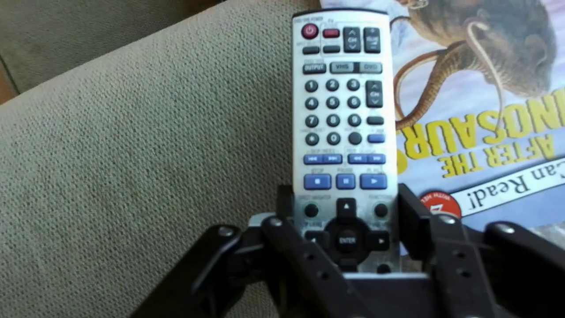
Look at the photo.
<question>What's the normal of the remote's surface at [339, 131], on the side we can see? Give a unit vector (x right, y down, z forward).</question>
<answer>(-0.02, -0.13, -0.99)</answer>
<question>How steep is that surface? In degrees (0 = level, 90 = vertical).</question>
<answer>3°.</answer>
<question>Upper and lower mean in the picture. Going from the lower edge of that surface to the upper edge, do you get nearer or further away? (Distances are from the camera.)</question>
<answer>Further away.</answer>
